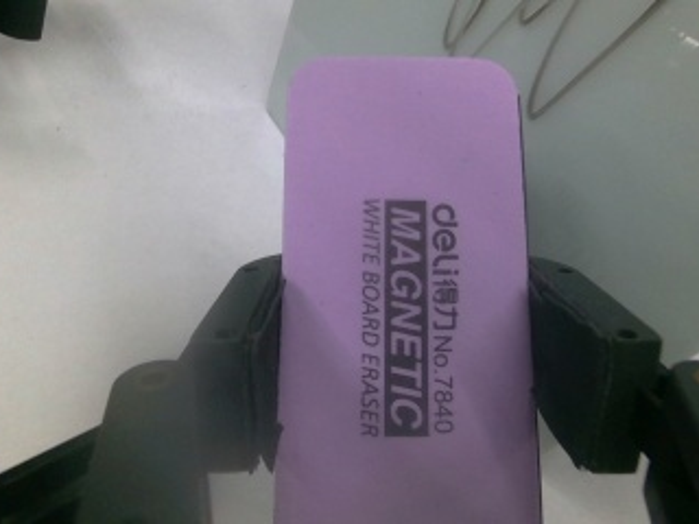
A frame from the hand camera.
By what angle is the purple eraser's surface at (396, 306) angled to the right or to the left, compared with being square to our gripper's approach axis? to the left by 2 degrees
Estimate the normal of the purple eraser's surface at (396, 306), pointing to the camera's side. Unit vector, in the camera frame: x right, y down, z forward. (-0.04, -0.13, -0.99)
